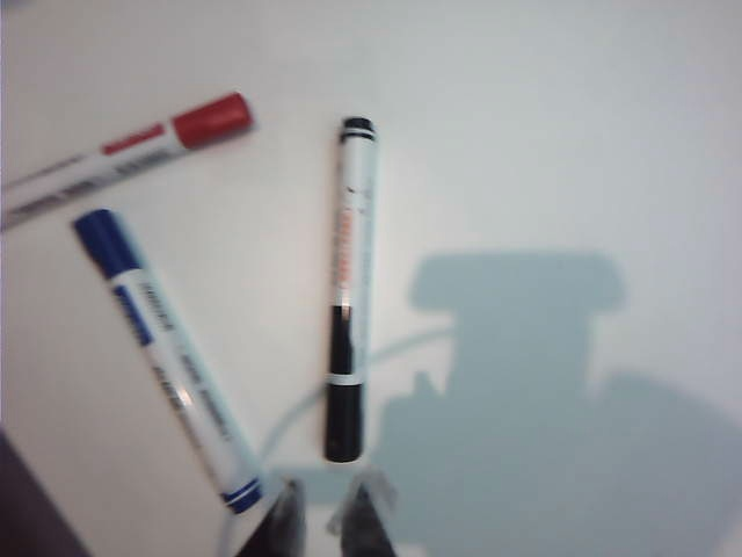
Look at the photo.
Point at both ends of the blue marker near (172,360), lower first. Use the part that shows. (250,506) and (92,211)
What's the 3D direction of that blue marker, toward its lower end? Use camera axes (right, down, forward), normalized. (0.50, 0.86, -0.09)
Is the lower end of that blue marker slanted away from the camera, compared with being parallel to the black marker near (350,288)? nope
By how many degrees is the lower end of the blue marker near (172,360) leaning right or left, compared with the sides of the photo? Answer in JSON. {"direction": "right", "degrees": 28}
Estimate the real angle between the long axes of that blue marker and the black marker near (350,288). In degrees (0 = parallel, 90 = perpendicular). 32 degrees
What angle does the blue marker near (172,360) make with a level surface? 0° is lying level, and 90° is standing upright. 0 degrees
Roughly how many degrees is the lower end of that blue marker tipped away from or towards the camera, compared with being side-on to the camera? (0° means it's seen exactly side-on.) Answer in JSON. {"direction": "towards", "degrees": 8}
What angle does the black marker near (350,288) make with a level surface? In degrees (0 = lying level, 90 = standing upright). 1 degree
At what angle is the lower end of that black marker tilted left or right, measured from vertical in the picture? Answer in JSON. {"direction": "left", "degrees": 2}
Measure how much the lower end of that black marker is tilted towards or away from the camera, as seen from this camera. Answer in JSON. {"direction": "towards", "degrees": 4}
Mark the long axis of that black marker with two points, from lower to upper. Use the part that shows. (343,461) and (357,117)
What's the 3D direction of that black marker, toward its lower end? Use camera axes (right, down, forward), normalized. (-0.04, 1.00, -0.08)
